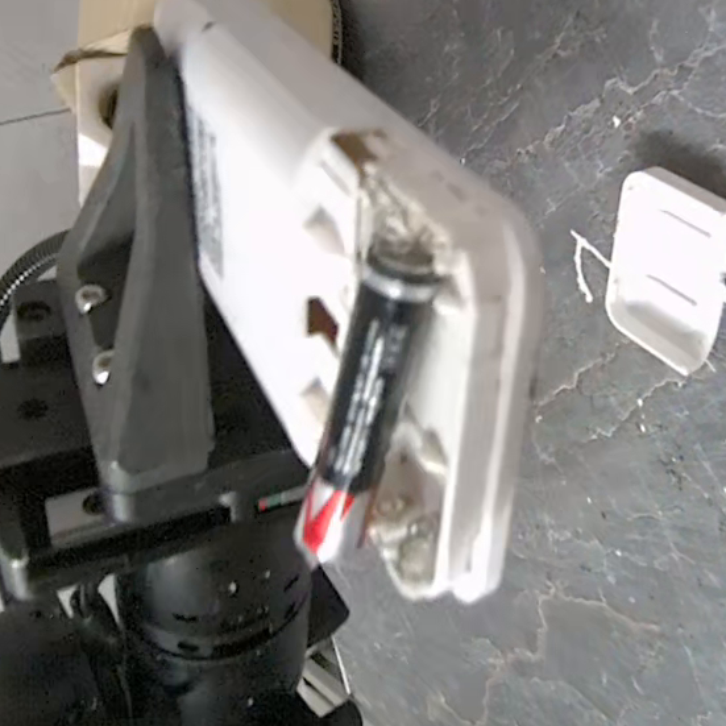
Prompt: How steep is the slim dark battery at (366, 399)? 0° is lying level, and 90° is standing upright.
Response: 13 degrees

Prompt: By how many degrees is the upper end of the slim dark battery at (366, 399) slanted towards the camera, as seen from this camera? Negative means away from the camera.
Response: 35

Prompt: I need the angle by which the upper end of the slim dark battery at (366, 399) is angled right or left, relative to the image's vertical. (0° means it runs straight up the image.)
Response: Right by 14 degrees

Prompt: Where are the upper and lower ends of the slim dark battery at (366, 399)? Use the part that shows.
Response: (405, 245) and (324, 561)

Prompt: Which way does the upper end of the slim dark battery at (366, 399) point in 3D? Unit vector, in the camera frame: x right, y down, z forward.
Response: x=0.21, y=-0.82, z=-0.53

